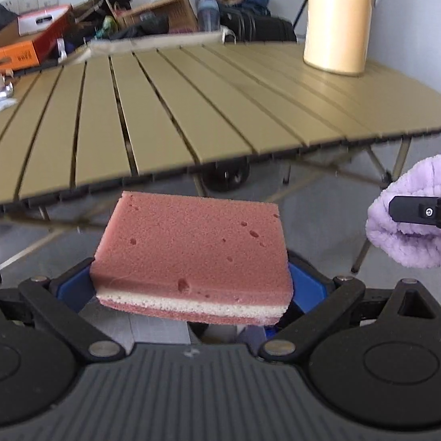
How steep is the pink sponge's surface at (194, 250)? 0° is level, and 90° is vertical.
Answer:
5°
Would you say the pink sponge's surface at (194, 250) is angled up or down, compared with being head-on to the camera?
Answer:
up
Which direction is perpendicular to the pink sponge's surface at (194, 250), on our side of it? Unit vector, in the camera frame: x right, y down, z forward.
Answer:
[0.09, -0.75, -0.66]
